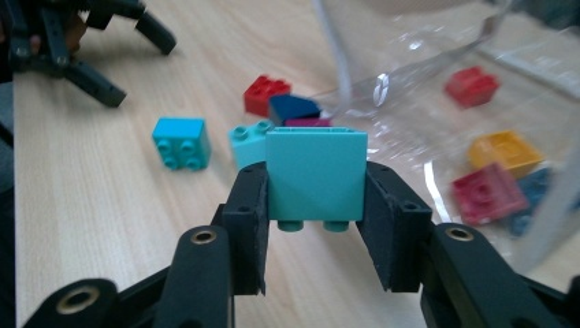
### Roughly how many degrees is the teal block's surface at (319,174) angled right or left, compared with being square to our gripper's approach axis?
2 deg left.

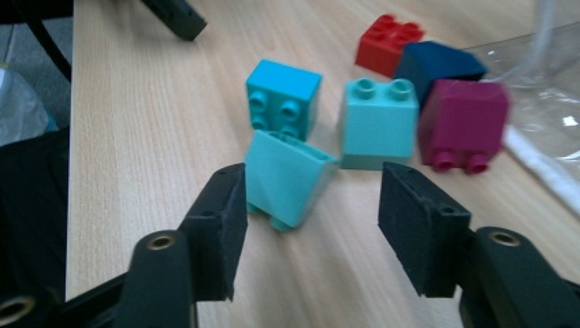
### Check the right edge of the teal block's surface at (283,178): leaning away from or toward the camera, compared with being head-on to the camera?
Toward.

